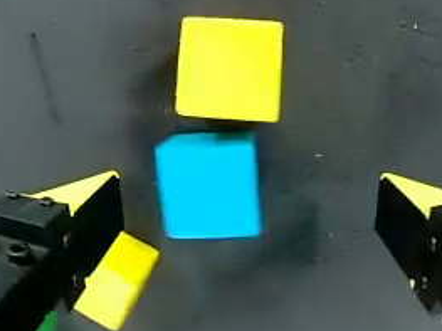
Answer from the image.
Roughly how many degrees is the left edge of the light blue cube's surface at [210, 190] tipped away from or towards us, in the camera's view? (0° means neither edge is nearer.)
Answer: 8 deg away
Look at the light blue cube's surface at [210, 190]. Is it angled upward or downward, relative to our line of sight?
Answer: down
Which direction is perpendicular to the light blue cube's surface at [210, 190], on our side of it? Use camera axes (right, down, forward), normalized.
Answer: x=-0.10, y=0.20, z=-0.97
